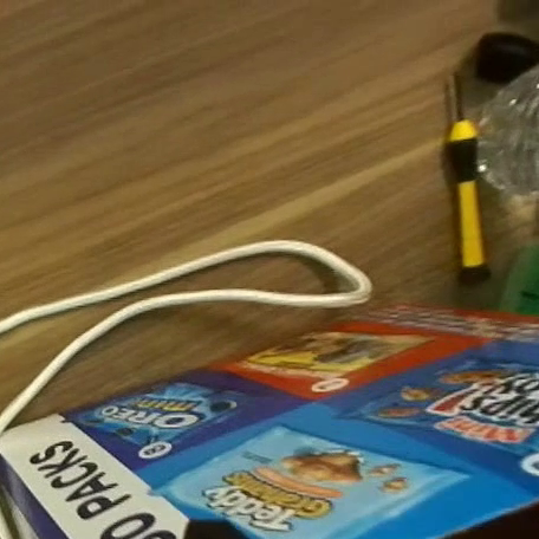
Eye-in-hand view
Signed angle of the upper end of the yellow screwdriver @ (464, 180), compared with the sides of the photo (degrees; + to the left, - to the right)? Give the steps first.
Ends: upper (454, 74); lower (475, 283)
Result: 6
